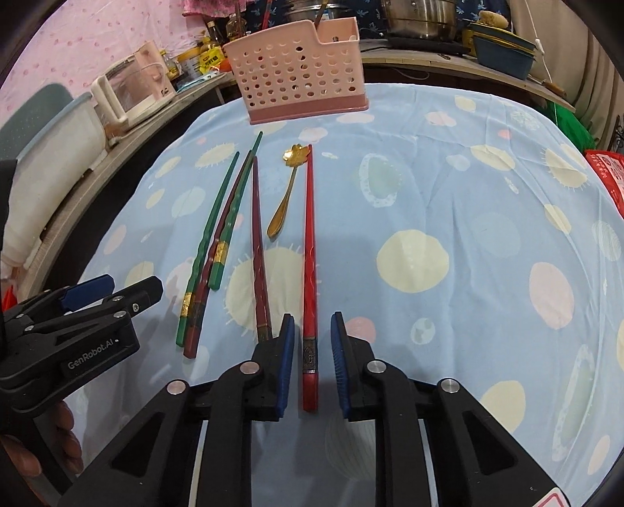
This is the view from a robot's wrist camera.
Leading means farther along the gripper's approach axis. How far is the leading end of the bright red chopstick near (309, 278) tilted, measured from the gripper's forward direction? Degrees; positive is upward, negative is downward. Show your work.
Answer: Ends: upper (309, 144); lower (310, 412)
Axis, lower to upper (right, down, forward): (-0.01, -0.80, 0.60)
Fingers: (0.00, -0.22, 0.98)
Result: 40
